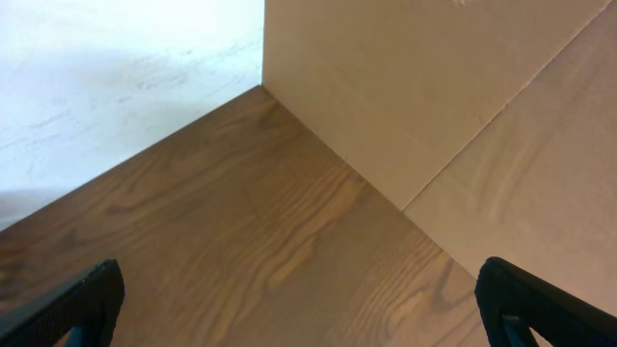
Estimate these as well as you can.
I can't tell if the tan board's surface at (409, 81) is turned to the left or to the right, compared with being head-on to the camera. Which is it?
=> To the left.
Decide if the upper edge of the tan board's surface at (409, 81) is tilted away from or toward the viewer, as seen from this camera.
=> Toward the viewer.
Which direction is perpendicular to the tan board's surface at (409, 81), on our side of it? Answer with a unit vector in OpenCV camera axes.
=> [-0.71, 0.55, -0.43]
